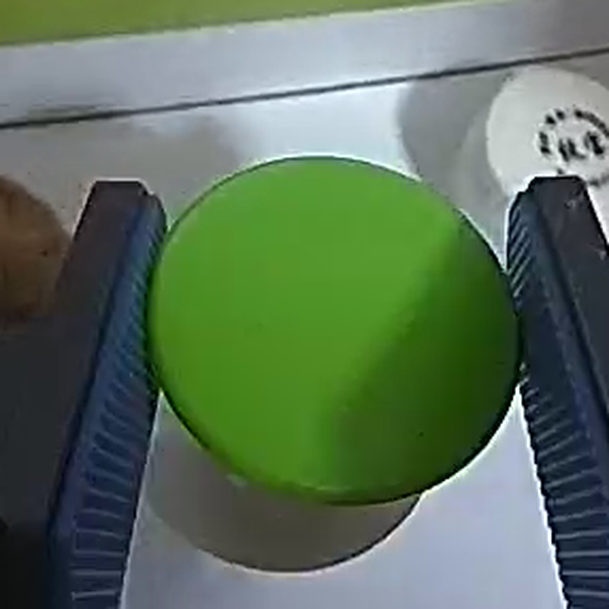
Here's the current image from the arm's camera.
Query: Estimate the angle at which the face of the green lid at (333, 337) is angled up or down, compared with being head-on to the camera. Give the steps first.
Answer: Normal (right, down, forward): x=0.18, y=-0.31, z=-0.93
Result: 17 deg up
